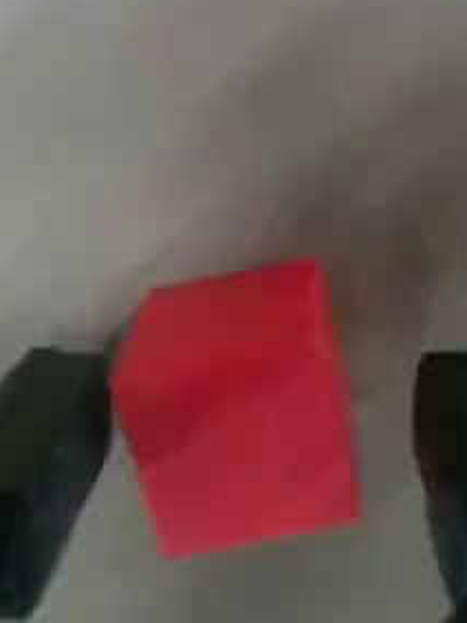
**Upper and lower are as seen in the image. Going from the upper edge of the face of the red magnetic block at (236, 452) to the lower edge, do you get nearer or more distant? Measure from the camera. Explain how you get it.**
Normal (right, down, forward): x=-0.11, y=0.43, z=-0.90
Result: more distant

